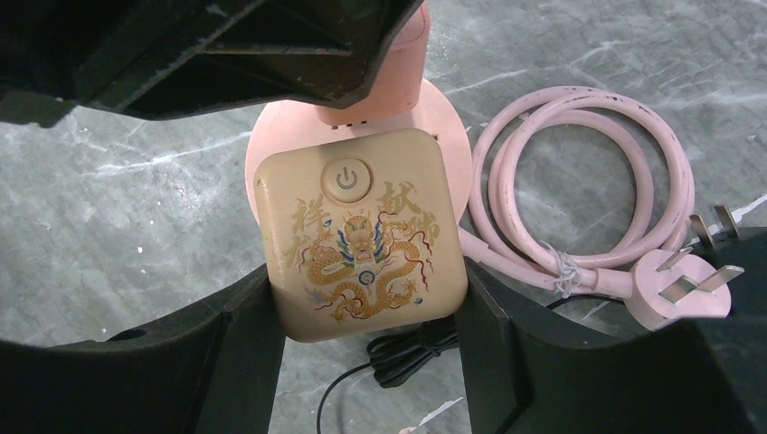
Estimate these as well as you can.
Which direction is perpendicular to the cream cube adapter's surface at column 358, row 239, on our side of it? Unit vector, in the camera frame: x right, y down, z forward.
(0.00, -0.04, -1.00)

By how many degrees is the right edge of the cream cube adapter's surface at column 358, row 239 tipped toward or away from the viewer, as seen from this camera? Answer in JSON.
{"direction": "toward", "degrees": 4}

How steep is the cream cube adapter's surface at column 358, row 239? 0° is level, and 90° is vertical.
3°

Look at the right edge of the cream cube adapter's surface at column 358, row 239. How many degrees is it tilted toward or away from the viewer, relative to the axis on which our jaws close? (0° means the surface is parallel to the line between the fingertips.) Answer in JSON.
{"direction": "away", "degrees": 1}

